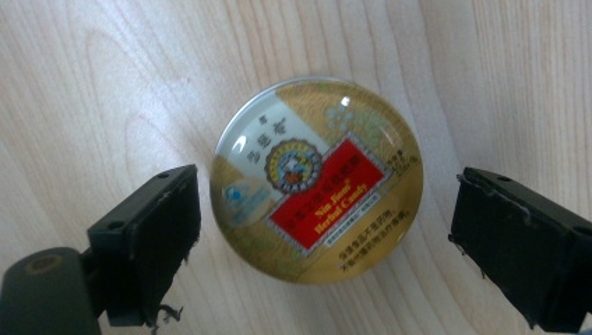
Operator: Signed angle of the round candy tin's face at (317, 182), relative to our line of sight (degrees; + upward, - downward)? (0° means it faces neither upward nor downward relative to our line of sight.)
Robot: -18
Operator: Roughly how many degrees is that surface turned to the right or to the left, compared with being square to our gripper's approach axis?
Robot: 4° to the right
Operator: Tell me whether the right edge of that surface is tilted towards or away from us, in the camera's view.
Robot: Away from us
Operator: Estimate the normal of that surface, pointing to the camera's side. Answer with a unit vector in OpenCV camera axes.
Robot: (0.08, 0.26, -0.96)
